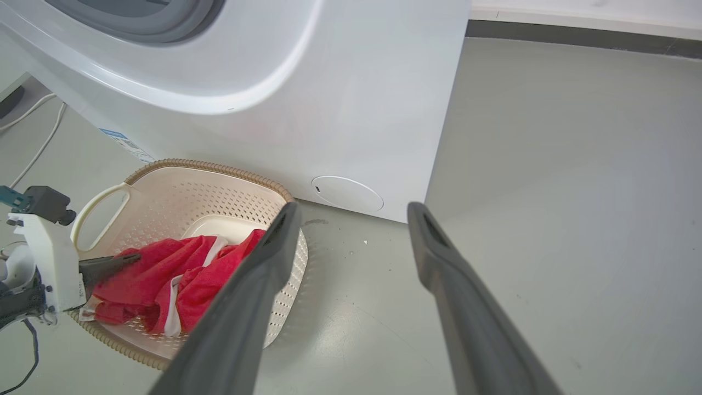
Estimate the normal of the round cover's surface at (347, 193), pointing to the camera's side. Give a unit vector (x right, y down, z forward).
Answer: x=-0.28, y=0.86, z=-0.43
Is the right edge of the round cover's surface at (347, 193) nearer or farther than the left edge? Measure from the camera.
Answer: nearer
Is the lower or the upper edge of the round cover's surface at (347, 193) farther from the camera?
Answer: lower
